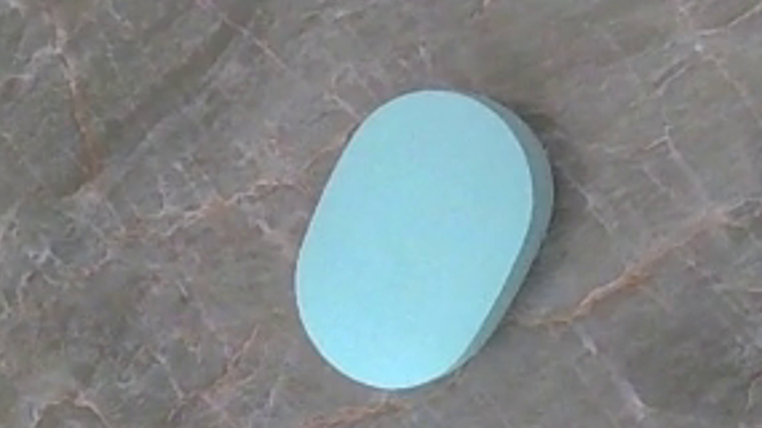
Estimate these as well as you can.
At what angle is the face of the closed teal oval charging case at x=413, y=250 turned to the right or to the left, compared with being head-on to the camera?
21 degrees left.
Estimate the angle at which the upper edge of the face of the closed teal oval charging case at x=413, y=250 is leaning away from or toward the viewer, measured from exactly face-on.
5 degrees toward.
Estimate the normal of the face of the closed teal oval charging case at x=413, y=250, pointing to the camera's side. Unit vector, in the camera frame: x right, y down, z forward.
(-0.39, 0.06, -0.92)
